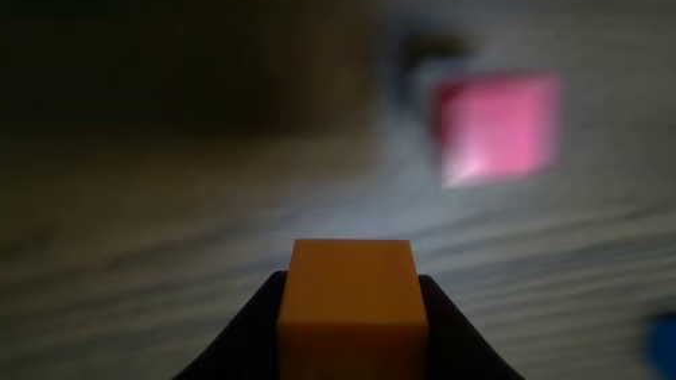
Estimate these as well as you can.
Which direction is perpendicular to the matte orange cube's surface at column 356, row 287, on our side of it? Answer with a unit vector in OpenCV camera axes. (0.01, -0.86, -0.51)
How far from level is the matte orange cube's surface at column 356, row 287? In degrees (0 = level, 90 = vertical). 81 deg.
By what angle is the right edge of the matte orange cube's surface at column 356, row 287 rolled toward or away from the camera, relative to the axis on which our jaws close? 0 deg.
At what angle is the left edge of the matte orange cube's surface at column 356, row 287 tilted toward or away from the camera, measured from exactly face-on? 2 deg toward.
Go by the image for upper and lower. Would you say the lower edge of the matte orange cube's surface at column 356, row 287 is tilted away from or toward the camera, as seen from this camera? Toward.
